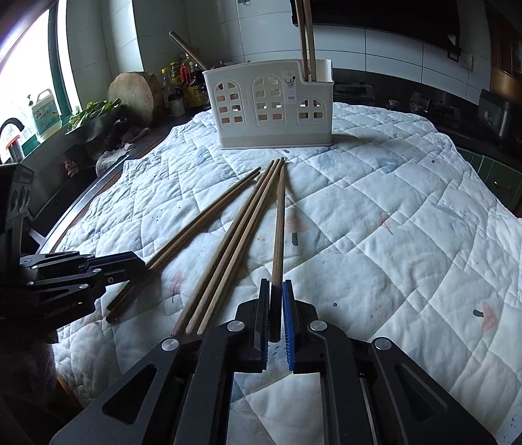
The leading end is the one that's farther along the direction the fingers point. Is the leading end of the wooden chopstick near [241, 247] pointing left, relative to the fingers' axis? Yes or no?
No
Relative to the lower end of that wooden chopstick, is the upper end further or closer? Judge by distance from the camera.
Further
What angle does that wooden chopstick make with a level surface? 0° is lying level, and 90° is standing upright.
0 degrees
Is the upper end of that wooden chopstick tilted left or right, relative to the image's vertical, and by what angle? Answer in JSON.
{"direction": "right", "degrees": 25}
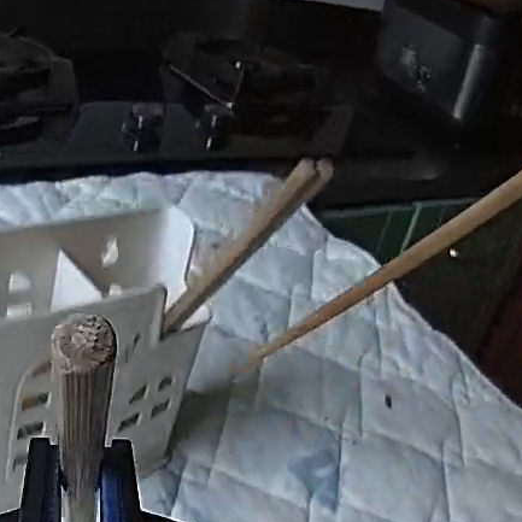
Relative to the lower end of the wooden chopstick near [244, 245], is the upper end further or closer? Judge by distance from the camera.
Closer
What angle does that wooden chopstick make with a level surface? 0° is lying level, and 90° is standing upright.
62 degrees
